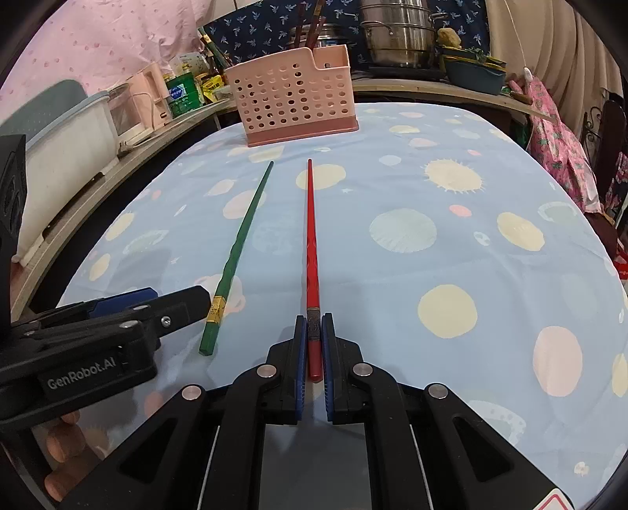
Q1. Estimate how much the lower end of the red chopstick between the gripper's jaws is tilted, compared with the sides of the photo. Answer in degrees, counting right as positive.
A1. 1

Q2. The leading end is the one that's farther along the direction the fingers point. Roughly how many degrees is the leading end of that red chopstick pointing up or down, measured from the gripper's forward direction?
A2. up by 32°

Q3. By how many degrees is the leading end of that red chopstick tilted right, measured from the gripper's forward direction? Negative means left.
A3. -2

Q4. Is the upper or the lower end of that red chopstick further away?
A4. upper

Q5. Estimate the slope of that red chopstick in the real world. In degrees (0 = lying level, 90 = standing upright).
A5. 1°

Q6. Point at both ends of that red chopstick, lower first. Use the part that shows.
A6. 315,381 and 309,159

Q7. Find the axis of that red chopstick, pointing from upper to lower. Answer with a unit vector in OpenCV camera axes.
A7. (0.02, 0.70, -0.71)

